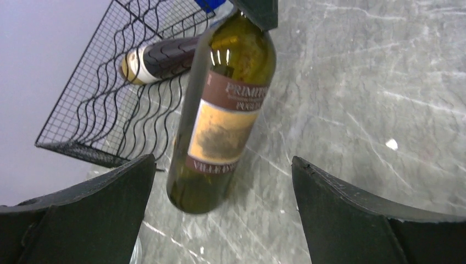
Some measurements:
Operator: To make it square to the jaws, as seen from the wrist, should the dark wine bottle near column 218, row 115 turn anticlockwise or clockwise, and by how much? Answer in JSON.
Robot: {"turn": "anticlockwise", "degrees": 18}
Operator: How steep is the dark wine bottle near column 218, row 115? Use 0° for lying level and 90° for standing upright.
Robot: 29 deg
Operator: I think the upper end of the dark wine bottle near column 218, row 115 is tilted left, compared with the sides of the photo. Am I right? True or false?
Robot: false
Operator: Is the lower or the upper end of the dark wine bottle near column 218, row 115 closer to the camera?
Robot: the upper end
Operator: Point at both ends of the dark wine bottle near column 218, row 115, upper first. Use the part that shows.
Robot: column 248, row 12 and column 189, row 213
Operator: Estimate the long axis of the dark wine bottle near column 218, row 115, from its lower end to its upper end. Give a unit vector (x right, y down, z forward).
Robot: x=0.29, y=-0.86, z=-0.42
